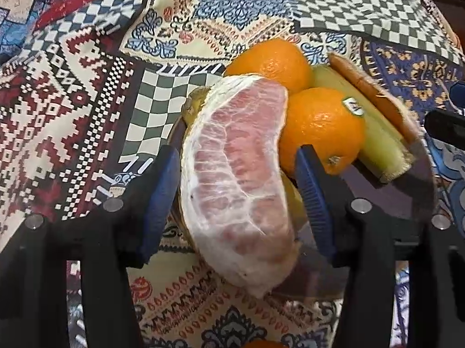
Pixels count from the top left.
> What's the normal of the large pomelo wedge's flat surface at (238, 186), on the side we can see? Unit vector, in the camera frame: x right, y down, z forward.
x=0.01, y=-0.30, z=-0.95
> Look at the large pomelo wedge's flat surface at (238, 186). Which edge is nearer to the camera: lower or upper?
The lower edge
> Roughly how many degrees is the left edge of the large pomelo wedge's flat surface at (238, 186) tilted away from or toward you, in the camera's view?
2° toward me
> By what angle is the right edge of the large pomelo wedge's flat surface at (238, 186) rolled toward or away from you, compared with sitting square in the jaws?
1° away from me
